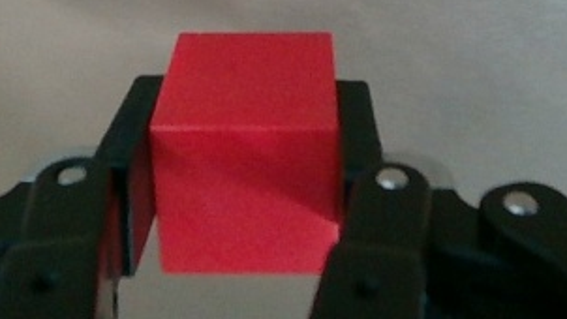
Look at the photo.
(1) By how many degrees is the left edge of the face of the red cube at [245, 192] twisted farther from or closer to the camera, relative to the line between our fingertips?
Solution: 0°
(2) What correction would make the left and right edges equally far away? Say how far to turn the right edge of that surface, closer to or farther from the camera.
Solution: Turn it farther from the camera by 4°
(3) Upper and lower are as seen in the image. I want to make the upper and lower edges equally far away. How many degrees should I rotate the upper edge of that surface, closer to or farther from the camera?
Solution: Turn it farther from the camera by 38°
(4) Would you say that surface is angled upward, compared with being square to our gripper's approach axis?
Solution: No
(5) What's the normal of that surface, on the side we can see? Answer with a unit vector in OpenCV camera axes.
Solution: [-0.02, 0.58, -0.81]
